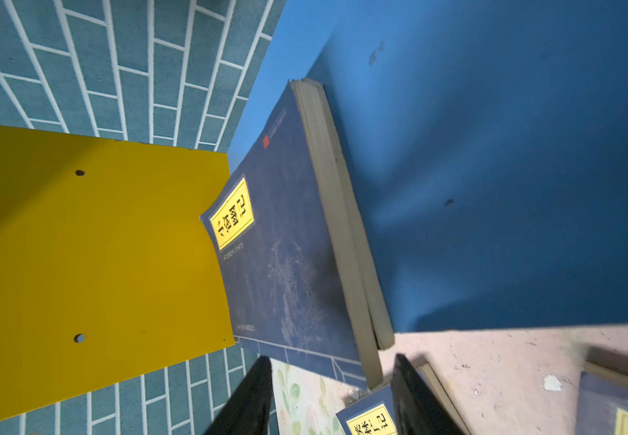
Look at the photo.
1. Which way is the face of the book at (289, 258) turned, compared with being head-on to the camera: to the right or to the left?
To the left.
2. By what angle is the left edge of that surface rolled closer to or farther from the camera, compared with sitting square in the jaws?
Farther from the camera by 53°.
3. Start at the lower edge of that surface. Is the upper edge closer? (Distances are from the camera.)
Yep.
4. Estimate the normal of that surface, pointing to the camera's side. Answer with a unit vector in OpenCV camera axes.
(-0.82, 0.08, -0.56)
